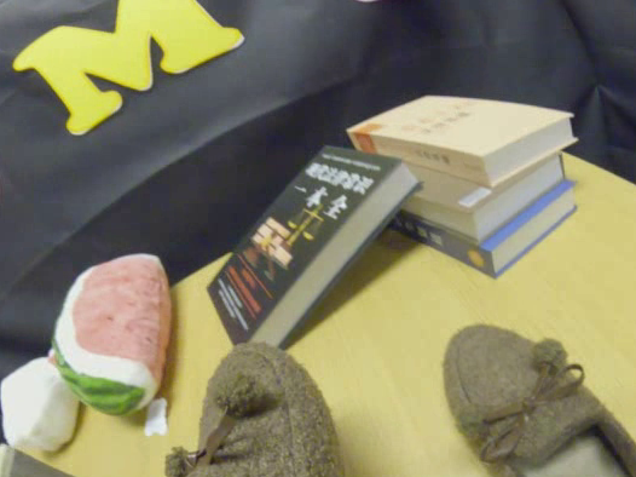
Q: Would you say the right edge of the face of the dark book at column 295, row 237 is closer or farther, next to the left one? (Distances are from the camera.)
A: closer
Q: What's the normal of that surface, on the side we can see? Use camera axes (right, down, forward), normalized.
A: x=-0.66, y=-0.51, z=-0.56
